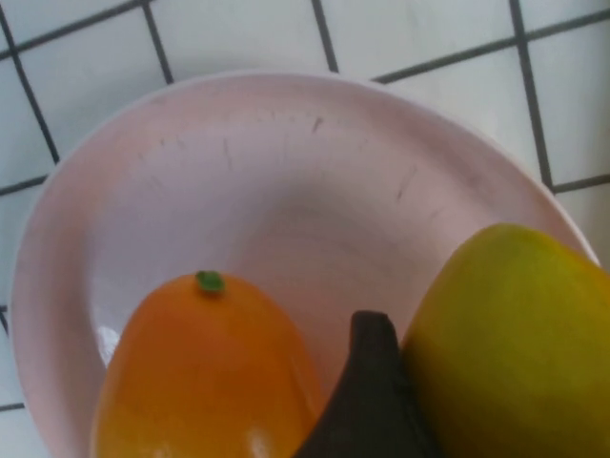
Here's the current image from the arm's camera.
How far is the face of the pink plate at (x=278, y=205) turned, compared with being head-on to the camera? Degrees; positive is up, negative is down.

-16

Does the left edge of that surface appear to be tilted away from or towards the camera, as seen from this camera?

away

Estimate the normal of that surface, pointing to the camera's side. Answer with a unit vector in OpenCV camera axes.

x=-0.23, y=0.31, z=-0.92

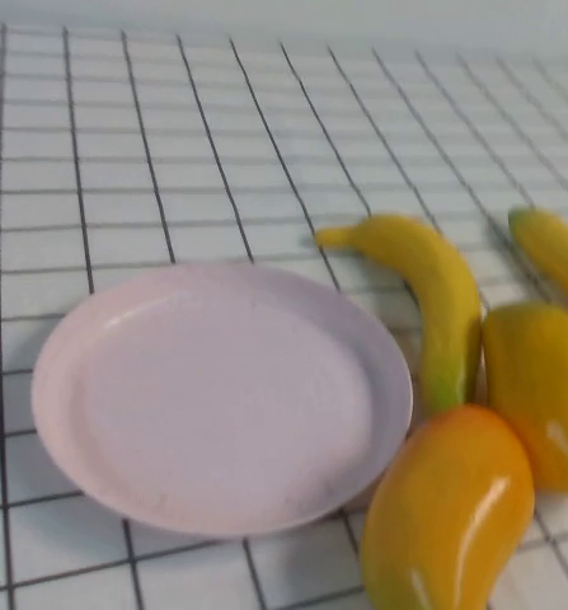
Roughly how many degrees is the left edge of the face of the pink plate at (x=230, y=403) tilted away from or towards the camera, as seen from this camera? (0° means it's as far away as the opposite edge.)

towards by 2°

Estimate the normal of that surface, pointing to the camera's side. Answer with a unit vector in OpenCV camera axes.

x=0.08, y=-0.73, z=-0.68

